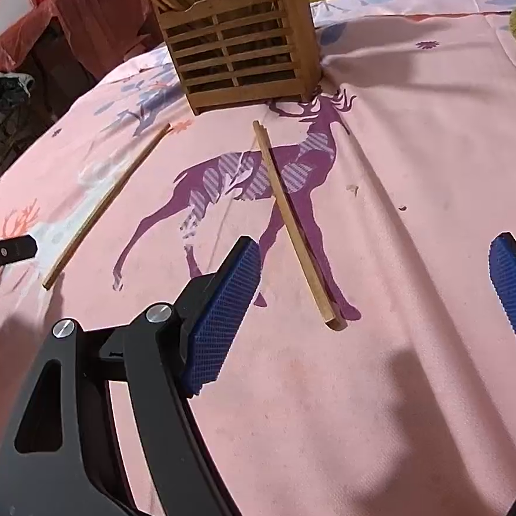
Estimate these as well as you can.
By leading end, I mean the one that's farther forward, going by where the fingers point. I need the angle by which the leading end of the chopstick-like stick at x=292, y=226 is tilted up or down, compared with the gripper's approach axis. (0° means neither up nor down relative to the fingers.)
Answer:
19 degrees up.
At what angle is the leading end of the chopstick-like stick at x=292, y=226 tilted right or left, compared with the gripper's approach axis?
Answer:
26 degrees left.
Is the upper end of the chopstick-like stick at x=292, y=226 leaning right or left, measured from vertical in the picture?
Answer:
Left.
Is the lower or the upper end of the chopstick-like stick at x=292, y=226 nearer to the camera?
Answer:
Lower.
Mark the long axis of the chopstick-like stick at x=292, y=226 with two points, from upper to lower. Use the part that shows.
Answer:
x=256, y=120 and x=336, y=330
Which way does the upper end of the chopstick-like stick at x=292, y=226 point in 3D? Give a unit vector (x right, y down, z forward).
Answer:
[-0.18, -0.73, 0.66]
